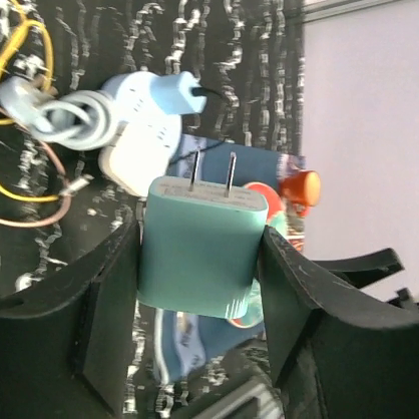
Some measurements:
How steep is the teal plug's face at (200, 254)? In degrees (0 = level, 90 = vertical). 56 degrees
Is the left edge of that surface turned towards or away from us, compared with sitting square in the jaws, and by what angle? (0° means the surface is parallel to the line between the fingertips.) 2 degrees away from us
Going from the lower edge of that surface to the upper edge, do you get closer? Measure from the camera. yep
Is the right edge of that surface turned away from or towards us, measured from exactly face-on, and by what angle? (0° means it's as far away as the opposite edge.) 3 degrees towards us
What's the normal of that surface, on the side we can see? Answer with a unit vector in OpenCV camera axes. [-0.03, 0.32, -0.95]
